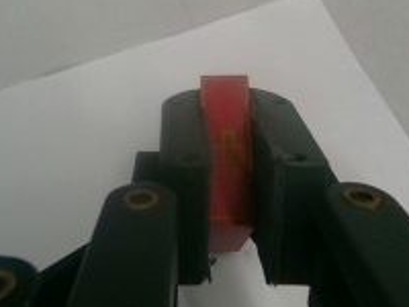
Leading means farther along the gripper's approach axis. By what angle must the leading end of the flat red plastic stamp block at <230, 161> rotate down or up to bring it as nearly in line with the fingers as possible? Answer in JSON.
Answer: {"turn": "down", "degrees": 42}
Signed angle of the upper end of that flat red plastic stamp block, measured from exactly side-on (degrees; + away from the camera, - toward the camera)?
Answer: 23
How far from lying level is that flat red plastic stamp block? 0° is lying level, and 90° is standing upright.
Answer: 5 degrees
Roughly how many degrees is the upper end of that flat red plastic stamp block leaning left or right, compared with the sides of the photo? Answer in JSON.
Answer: {"direction": "left", "degrees": 2}
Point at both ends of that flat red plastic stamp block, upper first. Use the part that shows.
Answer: <226, 76> and <234, 251>
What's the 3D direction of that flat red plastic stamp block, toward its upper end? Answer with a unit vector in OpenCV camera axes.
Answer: (-0.01, -0.92, 0.40)
